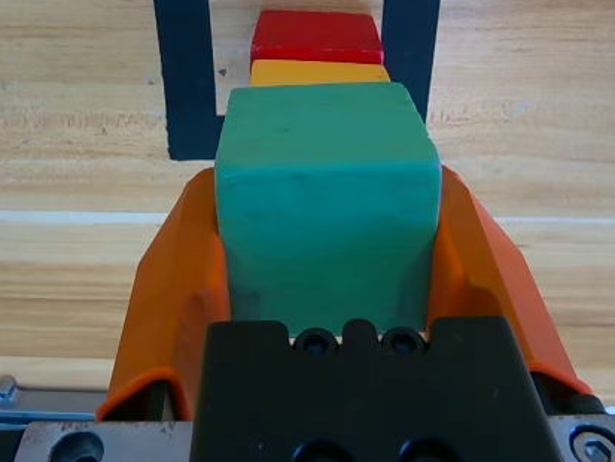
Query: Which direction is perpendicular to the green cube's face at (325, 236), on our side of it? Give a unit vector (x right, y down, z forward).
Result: [0.04, 0.56, -0.83]
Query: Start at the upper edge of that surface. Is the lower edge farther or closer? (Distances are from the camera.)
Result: farther
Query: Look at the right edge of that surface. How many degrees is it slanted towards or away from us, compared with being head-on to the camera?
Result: away by 4°
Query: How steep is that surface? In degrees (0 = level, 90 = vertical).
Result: 3°
